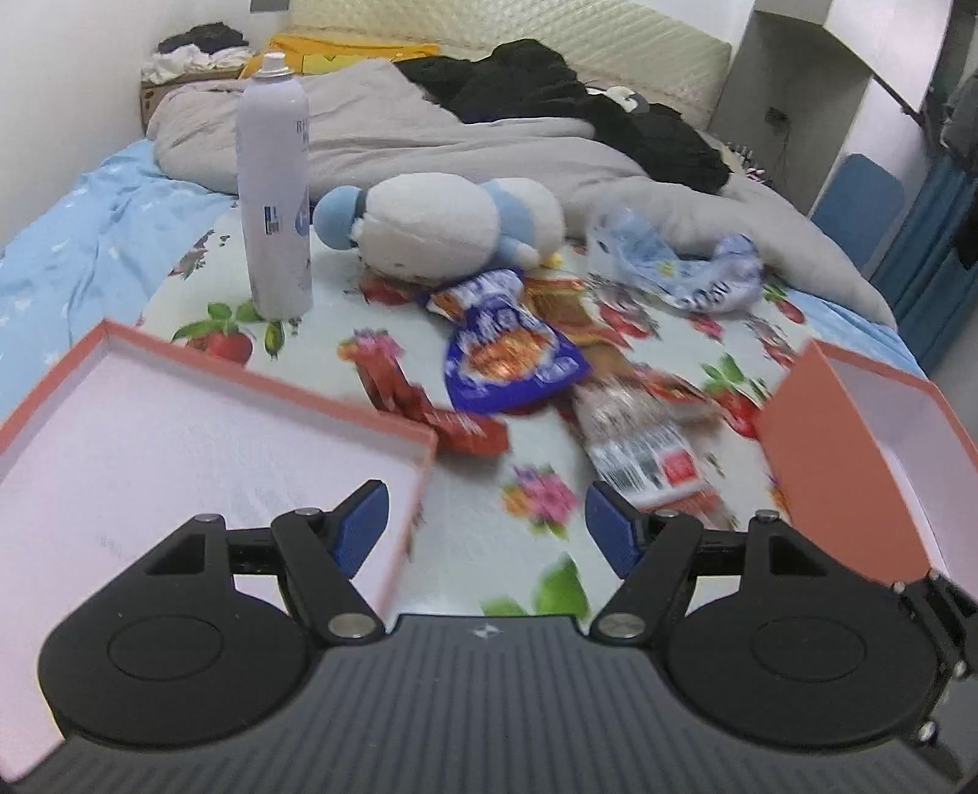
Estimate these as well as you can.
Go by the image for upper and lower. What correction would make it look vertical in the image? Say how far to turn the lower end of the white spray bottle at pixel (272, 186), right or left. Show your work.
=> Ends: lower (286, 323); upper (272, 51)
Result: Turn it left by 3°.
